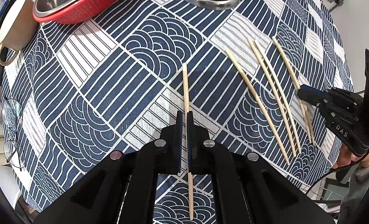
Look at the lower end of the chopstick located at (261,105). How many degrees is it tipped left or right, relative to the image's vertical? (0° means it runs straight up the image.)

28° right

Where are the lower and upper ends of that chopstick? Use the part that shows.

(288,165) and (226,49)

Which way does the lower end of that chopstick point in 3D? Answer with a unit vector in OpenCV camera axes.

x=0.54, y=0.84, z=0.06

